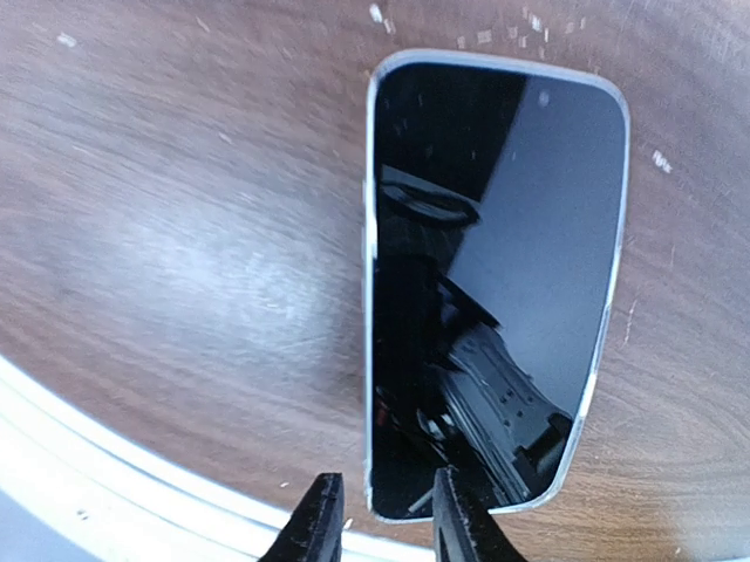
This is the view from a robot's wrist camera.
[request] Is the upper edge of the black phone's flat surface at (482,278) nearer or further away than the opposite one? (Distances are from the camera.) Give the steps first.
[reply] Normal (right, down, forward): (-0.05, 0.21, -0.98)
Result: nearer
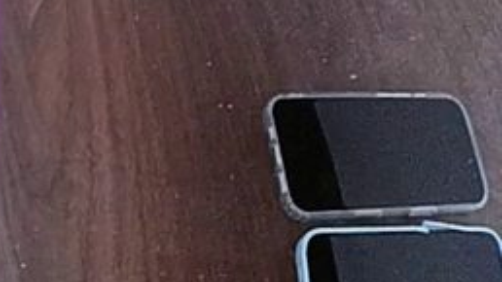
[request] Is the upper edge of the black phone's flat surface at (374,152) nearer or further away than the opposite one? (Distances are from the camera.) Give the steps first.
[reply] Normal (right, down, forward): (0.31, -0.40, -0.86)
Result: further away
